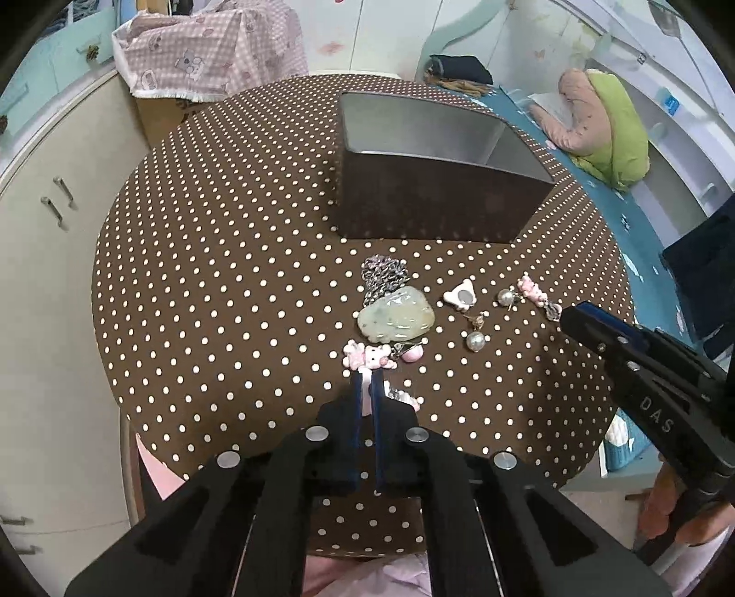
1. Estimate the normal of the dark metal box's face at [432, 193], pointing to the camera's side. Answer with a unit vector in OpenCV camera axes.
(0.11, 0.88, -0.46)
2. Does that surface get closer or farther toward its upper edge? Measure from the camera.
Closer.
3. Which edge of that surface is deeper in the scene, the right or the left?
Right.
